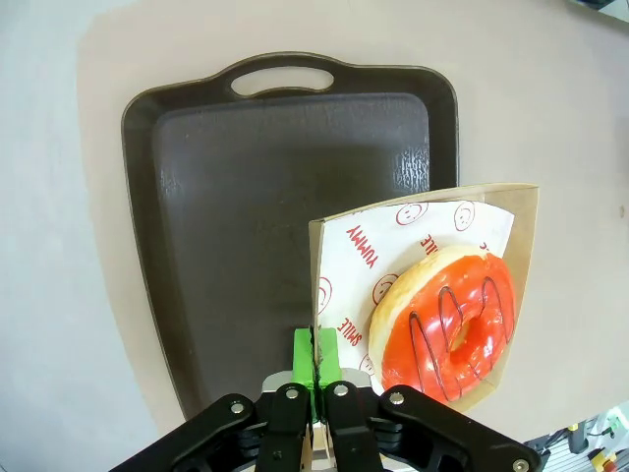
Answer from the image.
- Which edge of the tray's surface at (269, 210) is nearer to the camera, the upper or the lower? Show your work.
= Normal (right, down, forward): [-0.01, 0.27, -0.96]
Result: upper
